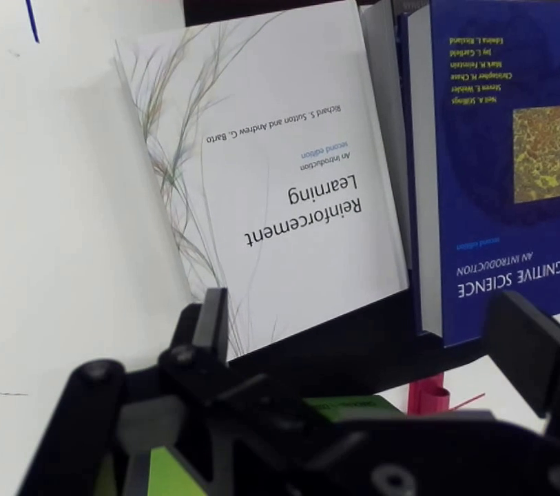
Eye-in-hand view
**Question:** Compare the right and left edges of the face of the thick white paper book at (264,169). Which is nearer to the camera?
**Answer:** Left

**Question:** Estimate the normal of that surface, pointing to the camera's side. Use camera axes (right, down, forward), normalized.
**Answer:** x=0.38, y=0.11, z=-0.92

